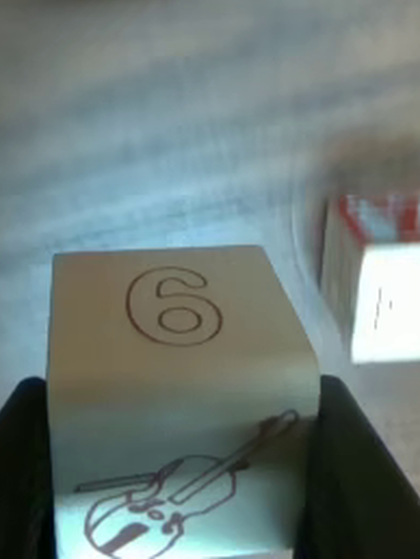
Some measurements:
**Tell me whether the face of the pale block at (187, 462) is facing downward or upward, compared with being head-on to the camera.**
Downward

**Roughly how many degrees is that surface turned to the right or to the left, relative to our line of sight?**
To the right by 8°

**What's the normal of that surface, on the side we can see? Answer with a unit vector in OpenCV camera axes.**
x=0.15, y=0.41, z=-0.90

